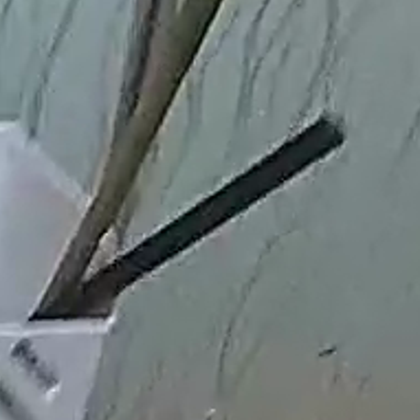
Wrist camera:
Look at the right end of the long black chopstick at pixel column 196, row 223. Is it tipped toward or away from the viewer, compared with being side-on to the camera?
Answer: toward
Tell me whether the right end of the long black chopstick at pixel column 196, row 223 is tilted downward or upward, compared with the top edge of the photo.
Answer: up
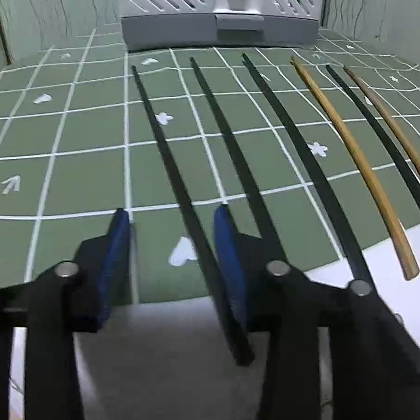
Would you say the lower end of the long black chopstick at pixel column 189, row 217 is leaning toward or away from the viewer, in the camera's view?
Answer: toward
